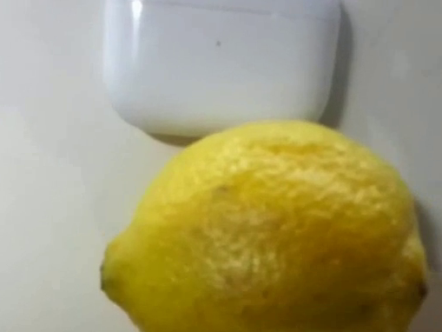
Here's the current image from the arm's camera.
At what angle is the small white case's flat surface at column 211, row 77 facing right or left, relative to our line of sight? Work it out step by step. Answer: Normal (right, down, forward): [0.02, 0.00, -1.00]
Result: 0°
